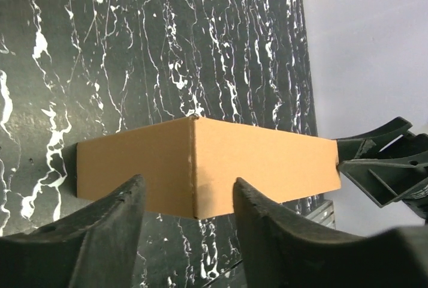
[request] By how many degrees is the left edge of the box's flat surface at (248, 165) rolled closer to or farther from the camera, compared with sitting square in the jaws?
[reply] Closer by 43 degrees.
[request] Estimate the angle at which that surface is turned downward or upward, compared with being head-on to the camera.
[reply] Up by 3 degrees.
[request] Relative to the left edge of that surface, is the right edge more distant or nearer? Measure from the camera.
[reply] More distant.
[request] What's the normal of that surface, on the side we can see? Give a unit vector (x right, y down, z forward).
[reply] x=0.75, y=-0.09, z=-0.66
